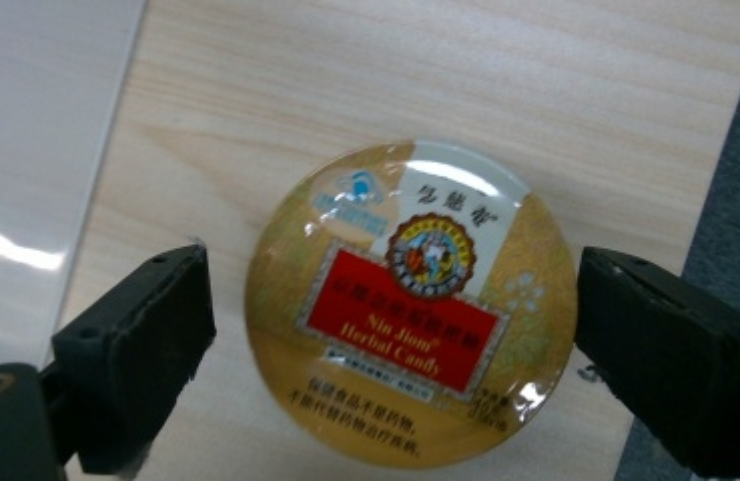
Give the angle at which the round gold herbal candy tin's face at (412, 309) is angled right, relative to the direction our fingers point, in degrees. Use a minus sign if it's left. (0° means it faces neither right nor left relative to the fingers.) -2
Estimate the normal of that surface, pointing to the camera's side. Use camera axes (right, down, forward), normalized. x=0.01, y=0.06, z=-1.00
